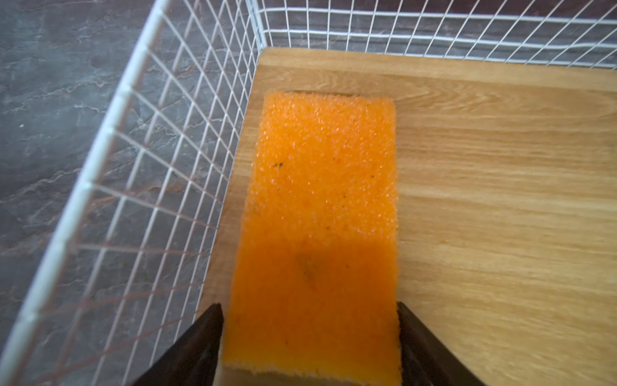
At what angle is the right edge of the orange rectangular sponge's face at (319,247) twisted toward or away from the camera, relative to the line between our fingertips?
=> 3 degrees toward the camera
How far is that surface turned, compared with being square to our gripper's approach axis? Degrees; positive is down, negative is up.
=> -43
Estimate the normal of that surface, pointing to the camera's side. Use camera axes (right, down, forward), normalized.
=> (-0.04, -0.28, -0.96)
